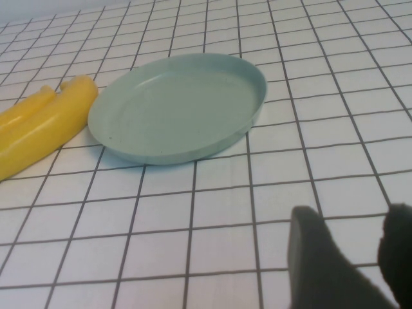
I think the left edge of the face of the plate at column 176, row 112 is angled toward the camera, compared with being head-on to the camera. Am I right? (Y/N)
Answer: N
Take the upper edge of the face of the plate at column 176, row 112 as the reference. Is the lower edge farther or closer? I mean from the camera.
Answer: closer
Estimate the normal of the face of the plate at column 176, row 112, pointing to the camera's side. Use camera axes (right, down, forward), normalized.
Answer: (-0.17, -0.75, -0.64)
